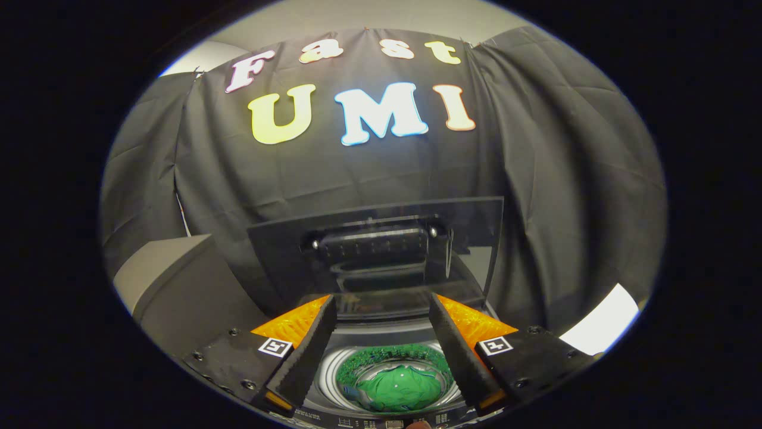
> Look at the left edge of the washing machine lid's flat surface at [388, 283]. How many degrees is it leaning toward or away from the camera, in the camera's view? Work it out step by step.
Normal (right, down, forward): [0.03, 0.32, -0.95]
Result: toward the camera by 5 degrees
